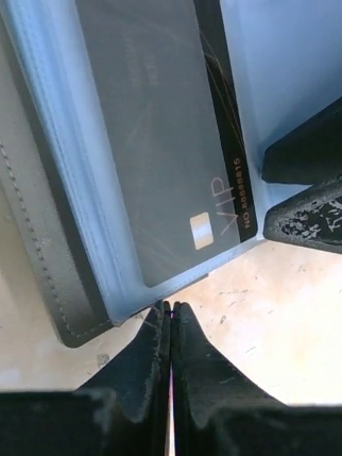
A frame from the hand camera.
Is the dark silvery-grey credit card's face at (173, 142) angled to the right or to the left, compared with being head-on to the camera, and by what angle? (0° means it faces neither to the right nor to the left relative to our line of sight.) 36 deg right
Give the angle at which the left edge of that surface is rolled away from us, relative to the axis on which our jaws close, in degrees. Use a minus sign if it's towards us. -35
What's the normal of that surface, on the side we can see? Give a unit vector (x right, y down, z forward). [0.58, 0.05, -0.82]
